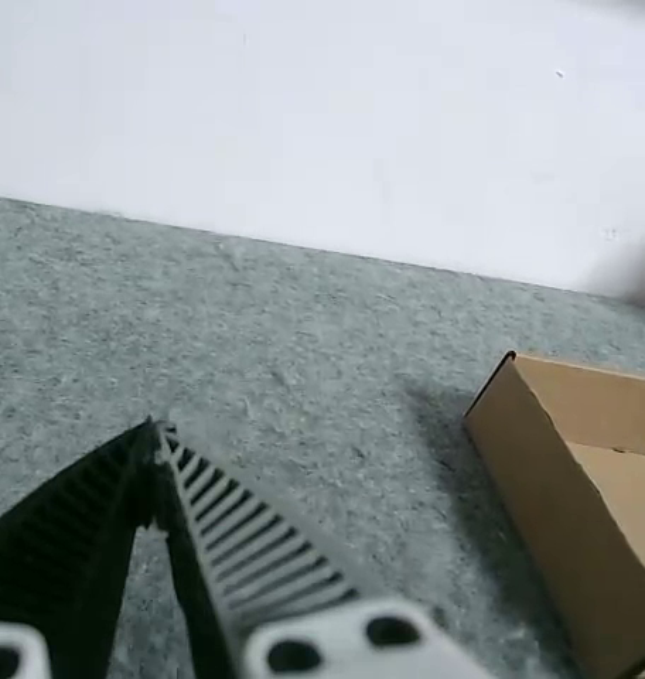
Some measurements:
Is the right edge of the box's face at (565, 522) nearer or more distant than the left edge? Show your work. Normal (right, down, forward): x=-0.93, y=-0.19, z=-0.32
Result: Nearer
